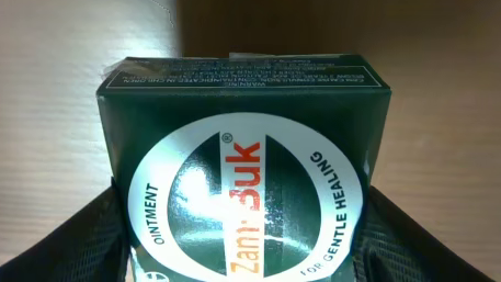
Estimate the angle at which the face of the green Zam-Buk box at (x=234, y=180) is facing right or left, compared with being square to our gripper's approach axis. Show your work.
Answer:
Normal (right, down, forward): (0.02, 0.47, -0.88)
Fingers: (-0.01, -0.56, 0.83)
Result: right by 1 deg
